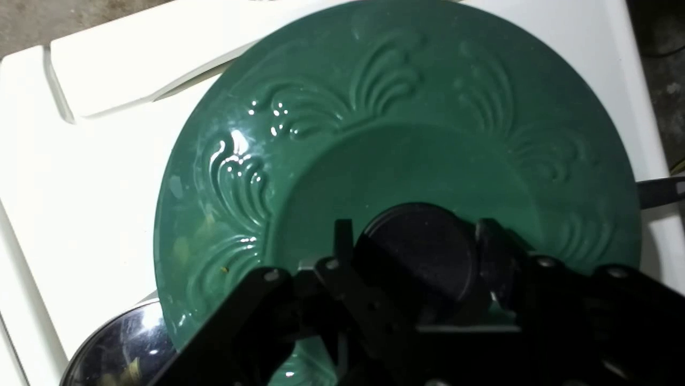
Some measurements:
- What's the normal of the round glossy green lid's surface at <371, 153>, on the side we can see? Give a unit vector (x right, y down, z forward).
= (-0.01, 0.08, -1.00)
